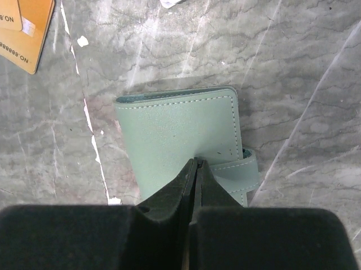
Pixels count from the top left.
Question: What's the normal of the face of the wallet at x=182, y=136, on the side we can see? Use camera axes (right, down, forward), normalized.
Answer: x=-0.21, y=0.31, z=-0.93

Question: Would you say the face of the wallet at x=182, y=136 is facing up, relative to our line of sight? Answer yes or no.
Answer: no

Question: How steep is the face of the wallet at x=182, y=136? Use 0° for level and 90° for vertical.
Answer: 8 degrees

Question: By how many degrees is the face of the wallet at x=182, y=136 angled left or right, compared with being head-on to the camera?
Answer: 12 degrees left

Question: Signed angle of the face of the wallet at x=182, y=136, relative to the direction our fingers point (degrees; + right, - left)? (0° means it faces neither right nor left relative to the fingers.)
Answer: -7

